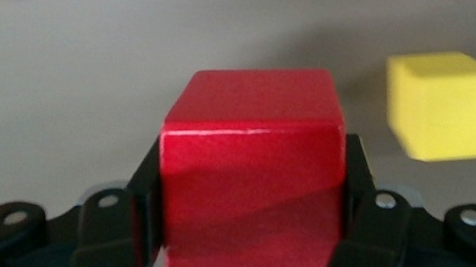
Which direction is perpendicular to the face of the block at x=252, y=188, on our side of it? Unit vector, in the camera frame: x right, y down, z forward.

[-0.10, 0.43, -0.89]

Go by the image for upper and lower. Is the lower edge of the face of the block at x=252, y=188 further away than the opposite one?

Yep.

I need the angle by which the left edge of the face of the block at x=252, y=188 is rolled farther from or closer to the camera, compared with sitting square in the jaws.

0°.

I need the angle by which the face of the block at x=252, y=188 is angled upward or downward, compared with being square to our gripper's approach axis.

Down by 3°.

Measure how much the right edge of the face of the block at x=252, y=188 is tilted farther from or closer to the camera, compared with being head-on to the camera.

Closer by 5°.

